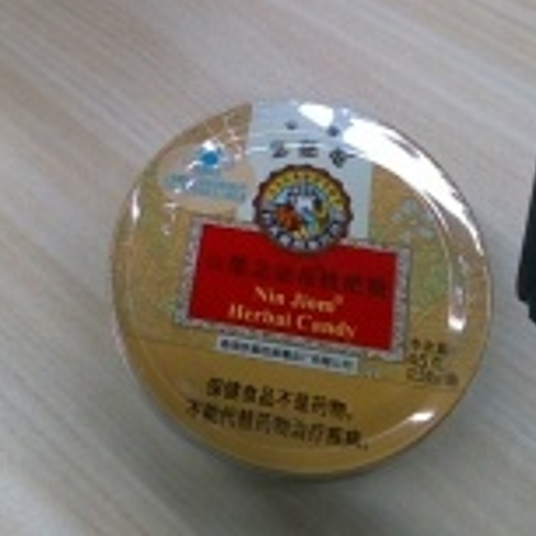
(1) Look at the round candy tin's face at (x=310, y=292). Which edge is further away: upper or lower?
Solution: upper
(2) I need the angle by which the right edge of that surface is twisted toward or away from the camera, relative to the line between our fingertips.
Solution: 3 degrees toward
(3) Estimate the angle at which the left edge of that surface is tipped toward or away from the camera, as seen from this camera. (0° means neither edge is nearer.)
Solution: 8 degrees toward
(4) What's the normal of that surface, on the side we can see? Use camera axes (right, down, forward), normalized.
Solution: [0.08, -0.25, -0.96]
